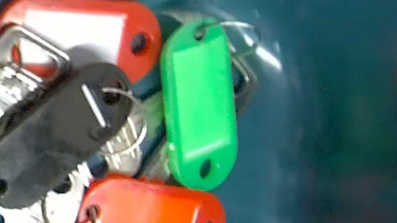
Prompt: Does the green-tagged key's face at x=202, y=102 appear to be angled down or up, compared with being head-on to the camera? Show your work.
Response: Normal (right, down, forward): [0.65, 0.15, -0.74]
Result: down

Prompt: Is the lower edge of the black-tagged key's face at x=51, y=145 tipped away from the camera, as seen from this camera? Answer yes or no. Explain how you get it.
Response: Normal (right, down, forward): [0.67, 0.15, -0.72]
Result: yes

